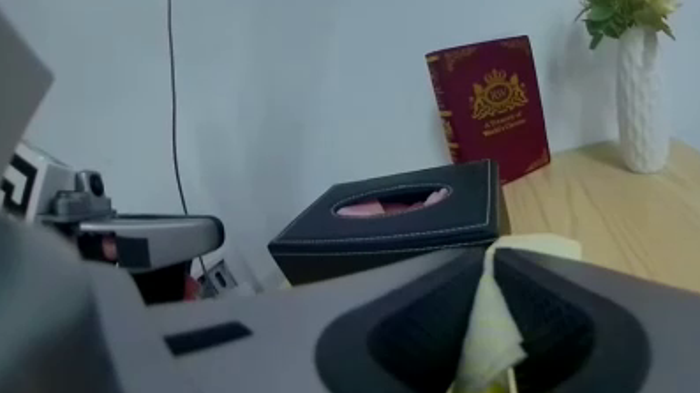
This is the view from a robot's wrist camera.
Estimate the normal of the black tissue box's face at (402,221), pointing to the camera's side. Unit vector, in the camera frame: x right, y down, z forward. [-0.36, -0.86, -0.36]
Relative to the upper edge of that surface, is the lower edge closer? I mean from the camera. Yes.
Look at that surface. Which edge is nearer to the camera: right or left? Right.
